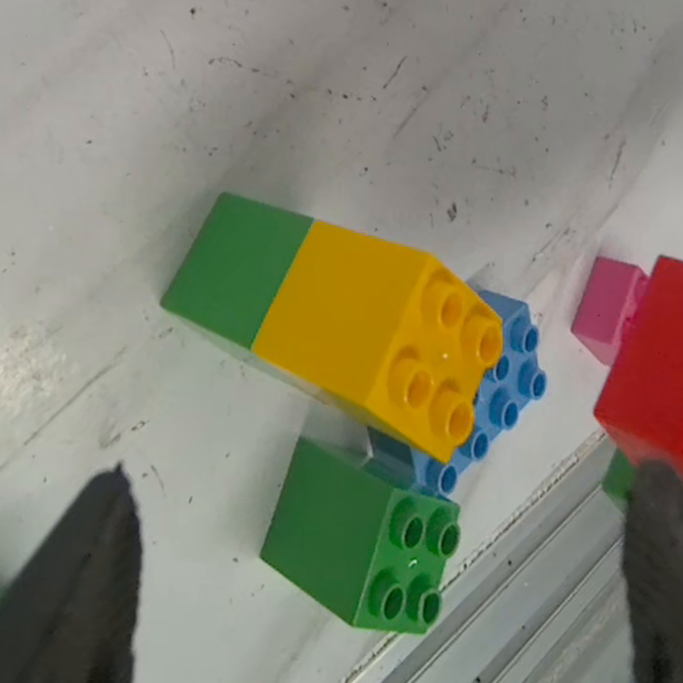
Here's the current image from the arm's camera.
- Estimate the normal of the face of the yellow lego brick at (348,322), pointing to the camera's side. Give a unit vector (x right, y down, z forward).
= x=-0.57, y=-0.37, z=-0.74
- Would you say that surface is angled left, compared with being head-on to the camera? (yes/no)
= Yes.
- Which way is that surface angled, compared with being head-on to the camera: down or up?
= Up.
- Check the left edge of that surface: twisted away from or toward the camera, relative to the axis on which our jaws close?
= Away.
